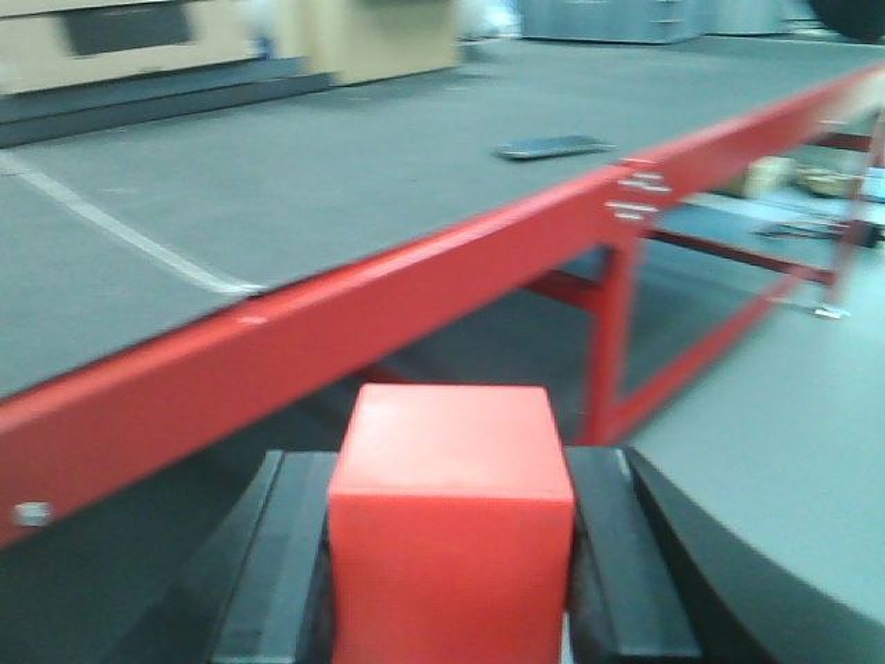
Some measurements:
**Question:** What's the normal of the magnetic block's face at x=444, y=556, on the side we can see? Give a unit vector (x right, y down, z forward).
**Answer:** (-0.02, 0.34, -0.94)

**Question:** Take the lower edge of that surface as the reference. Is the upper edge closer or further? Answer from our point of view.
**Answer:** Closer

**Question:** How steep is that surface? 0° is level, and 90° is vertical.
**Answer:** 80°

